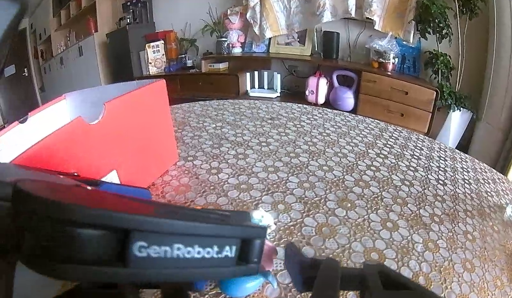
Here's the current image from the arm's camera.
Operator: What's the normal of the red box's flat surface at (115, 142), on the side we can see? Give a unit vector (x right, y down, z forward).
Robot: (0.93, 0.16, -0.34)
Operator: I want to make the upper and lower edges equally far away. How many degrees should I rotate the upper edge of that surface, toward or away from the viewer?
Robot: Turn it 7° away from the viewer.
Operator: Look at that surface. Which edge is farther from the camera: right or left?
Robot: The right edge.
